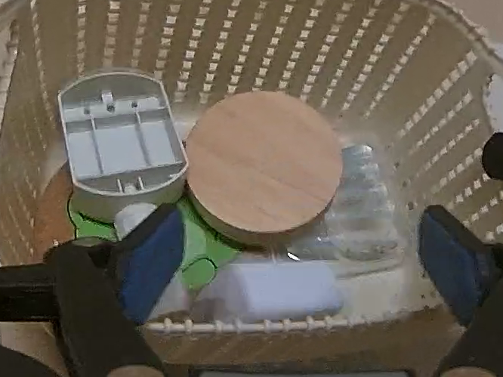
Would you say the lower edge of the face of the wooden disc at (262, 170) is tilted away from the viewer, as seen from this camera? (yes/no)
No.
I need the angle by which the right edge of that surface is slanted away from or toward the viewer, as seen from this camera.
5 degrees away from the viewer.
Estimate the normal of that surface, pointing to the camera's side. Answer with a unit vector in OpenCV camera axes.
[0.06, -0.38, -0.92]
